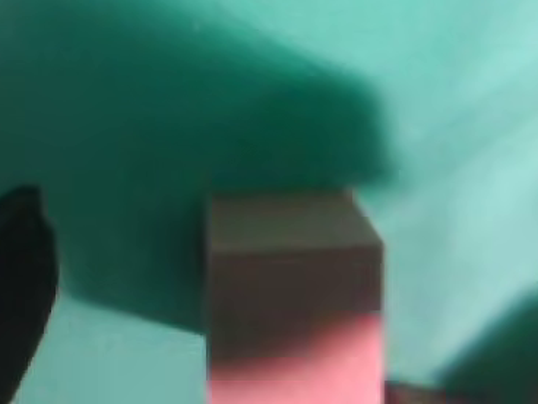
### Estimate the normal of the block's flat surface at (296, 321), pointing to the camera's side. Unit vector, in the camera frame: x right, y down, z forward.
x=0.09, y=0.31, z=-0.95

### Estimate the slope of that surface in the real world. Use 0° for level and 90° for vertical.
1 degree

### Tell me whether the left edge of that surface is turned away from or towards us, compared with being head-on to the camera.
towards

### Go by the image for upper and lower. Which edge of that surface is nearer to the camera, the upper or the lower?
the upper edge

